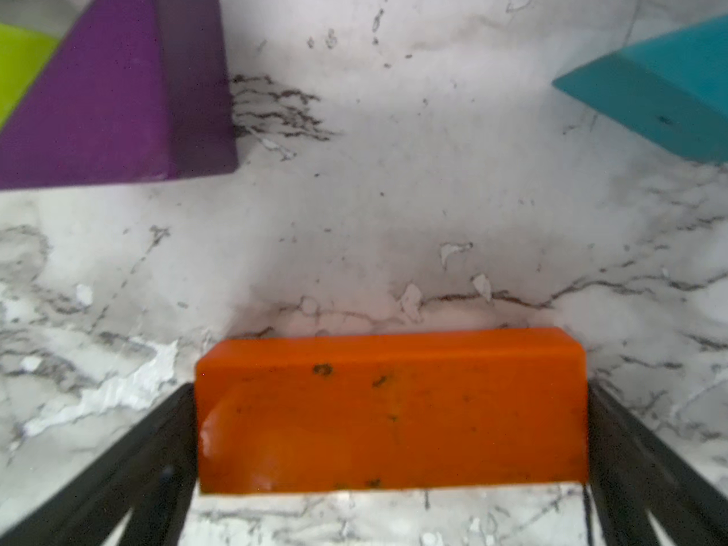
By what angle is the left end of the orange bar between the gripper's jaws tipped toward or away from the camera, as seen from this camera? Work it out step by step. Ends: left (186, 431); right (596, 399)
Axis, right to left (right, down, forward): x=-0.99, y=0.06, z=0.10
Result: away from the camera by 3°
